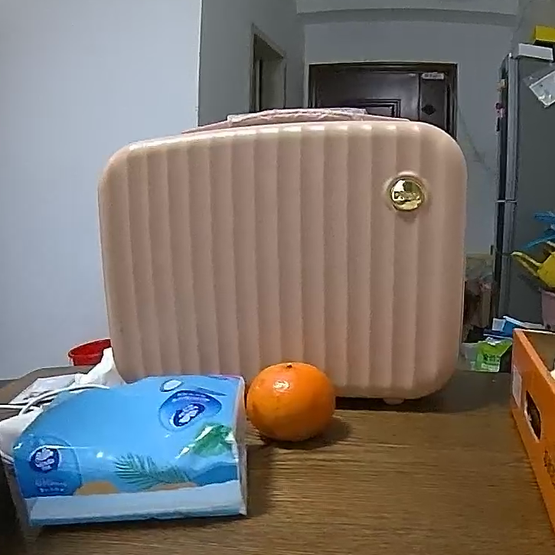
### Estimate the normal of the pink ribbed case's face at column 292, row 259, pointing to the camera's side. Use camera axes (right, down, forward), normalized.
(-0.21, 0.13, -0.97)

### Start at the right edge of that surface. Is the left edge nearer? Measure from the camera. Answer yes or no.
No

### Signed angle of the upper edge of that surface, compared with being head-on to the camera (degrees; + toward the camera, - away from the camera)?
6

